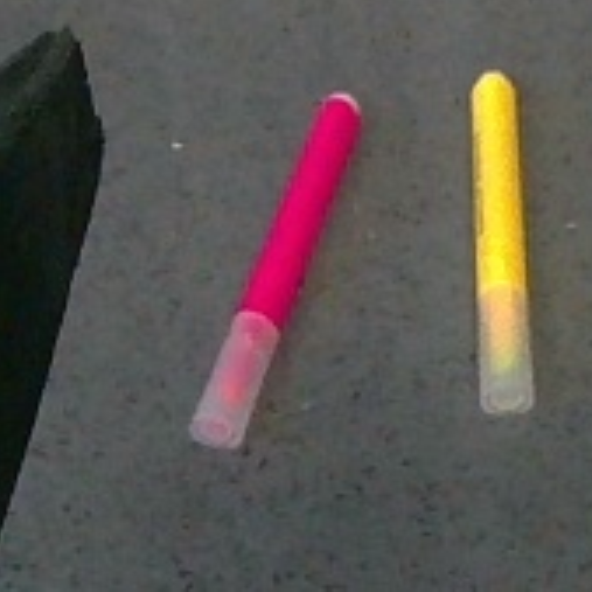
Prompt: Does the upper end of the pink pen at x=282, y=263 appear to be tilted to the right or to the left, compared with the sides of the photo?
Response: right

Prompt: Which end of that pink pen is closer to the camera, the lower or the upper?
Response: lower

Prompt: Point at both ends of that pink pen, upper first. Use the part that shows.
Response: x=347, y=95 and x=210, y=446

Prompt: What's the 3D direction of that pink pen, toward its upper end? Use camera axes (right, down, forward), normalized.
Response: [0.28, -0.77, 0.57]

